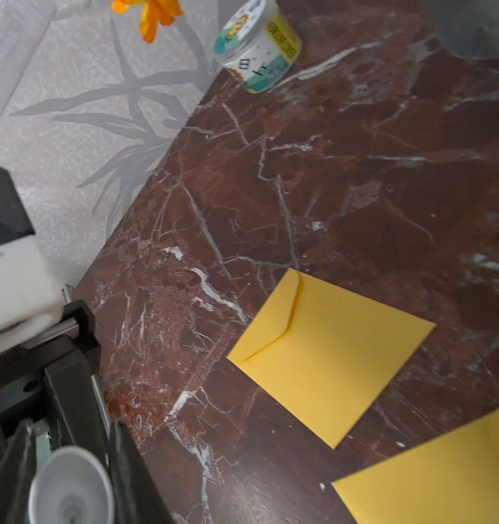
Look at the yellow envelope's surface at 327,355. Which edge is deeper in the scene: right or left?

the left edge

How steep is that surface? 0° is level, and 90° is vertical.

1 degree

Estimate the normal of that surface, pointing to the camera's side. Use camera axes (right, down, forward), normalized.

[-0.49, -0.43, -0.76]

